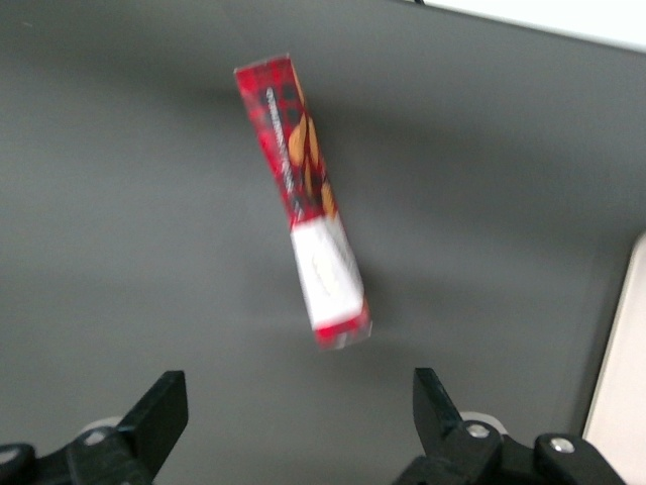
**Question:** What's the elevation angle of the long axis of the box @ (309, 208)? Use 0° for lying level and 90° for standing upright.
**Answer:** 2°

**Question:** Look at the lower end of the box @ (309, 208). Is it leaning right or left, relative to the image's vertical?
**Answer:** right

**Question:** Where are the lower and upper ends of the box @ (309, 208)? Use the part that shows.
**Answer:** (350, 345) and (264, 59)

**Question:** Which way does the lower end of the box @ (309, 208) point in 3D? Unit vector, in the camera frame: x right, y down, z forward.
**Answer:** x=0.29, y=0.96, z=0.04

